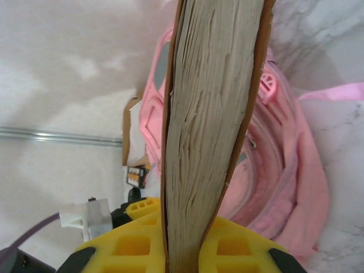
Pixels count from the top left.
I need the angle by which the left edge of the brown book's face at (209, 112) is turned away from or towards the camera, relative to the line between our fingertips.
towards the camera by 1°
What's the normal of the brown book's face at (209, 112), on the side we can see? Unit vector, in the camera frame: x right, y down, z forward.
x=0.01, y=0.21, z=-0.98
